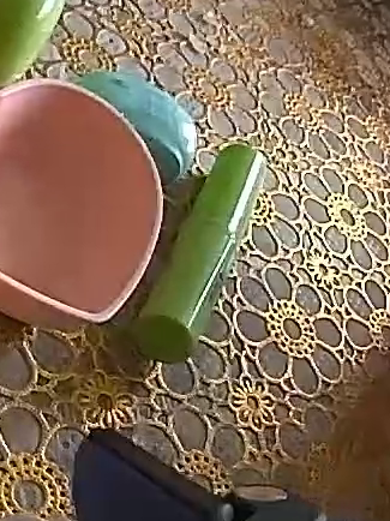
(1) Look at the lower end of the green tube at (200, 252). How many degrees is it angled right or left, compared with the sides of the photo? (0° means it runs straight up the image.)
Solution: Left by 23 deg.
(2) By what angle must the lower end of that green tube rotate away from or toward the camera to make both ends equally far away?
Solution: Turn it away from the camera by 49 deg.
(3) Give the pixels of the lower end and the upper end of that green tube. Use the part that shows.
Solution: (152, 362) and (244, 142)
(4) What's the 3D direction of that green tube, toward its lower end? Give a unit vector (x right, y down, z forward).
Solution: [-0.27, 0.62, -0.74]
